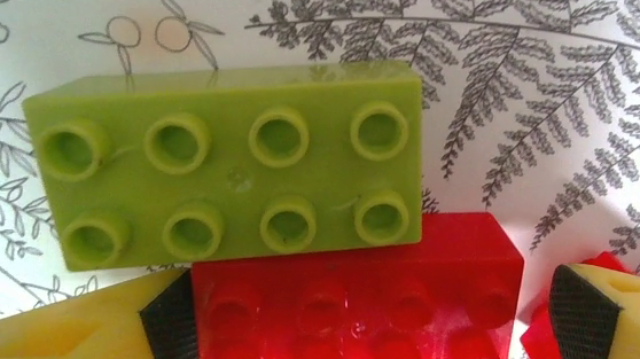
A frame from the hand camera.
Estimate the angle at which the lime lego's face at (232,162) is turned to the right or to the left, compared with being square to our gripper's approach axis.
to the right by 6°
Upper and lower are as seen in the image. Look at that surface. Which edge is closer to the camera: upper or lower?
the upper edge
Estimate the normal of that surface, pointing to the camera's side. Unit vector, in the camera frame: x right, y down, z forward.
[-0.01, 0.39, -0.92]
